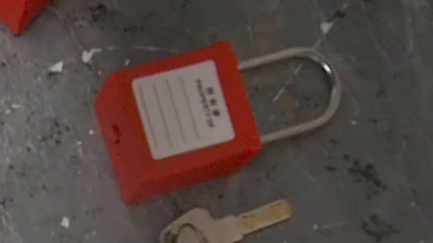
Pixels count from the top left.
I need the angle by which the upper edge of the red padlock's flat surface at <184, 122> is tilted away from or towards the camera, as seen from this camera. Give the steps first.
Normal (right, down, forward): (0.39, -0.41, -0.82)
Result: 26° away

